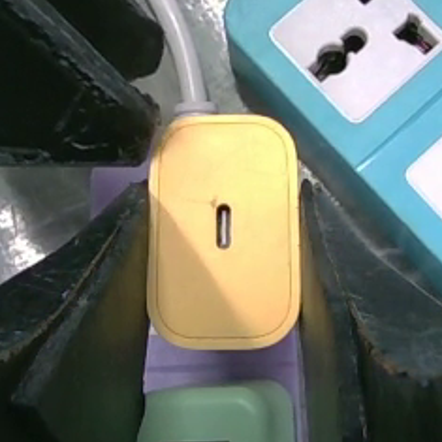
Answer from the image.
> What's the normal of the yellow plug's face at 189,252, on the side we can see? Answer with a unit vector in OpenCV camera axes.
(-0.08, -0.16, -0.98)
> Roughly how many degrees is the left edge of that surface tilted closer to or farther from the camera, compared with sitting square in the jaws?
Farther by 2°
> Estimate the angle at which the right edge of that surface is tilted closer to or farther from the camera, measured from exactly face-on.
Closer by 7°
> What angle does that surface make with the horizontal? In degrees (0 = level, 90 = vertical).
4°
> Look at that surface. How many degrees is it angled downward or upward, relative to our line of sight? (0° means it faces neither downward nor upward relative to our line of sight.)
Up by 7°
